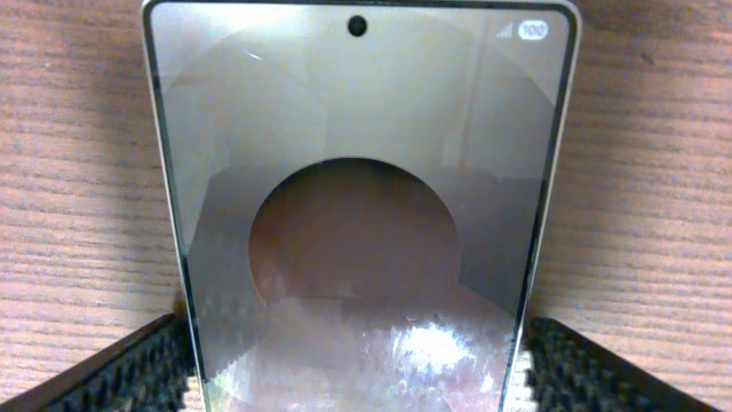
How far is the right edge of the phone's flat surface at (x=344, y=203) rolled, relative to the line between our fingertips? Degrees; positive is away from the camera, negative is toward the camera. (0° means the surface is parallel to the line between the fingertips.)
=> 0
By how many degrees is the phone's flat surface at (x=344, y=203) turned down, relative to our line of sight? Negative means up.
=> 19
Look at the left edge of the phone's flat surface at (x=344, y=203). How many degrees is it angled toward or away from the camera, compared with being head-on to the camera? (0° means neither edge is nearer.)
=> Away from the camera by 4°.
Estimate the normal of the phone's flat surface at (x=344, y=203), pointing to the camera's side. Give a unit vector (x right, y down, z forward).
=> x=-0.02, y=0.33, z=-0.94
